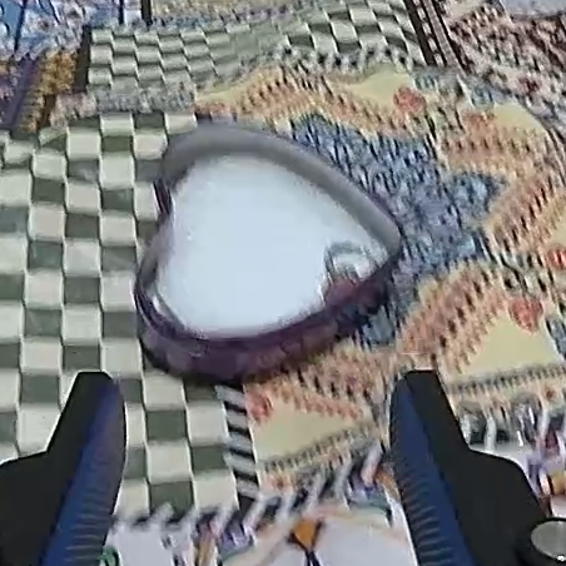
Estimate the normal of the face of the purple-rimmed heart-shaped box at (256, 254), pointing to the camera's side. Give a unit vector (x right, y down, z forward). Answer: (-0.01, -0.60, -0.80)
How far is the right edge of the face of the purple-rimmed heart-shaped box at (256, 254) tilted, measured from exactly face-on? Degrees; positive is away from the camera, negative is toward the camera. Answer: -3
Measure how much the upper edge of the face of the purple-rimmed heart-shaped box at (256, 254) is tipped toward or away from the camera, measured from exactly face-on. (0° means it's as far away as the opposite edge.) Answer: 39 deg away
